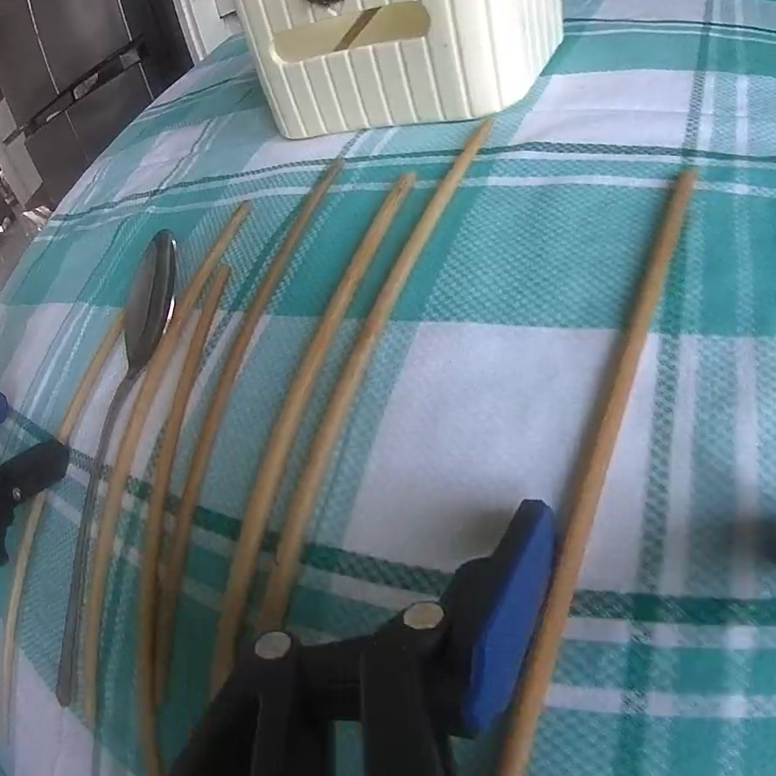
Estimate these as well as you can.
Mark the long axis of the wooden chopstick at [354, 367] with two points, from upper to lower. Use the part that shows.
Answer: [491, 118] and [269, 635]
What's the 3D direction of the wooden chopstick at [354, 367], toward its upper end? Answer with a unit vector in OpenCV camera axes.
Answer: (0.35, -0.85, 0.39)
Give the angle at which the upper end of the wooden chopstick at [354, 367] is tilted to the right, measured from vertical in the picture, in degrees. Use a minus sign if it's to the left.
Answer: 23
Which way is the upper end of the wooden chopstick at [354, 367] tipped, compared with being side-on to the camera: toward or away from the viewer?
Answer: away from the viewer
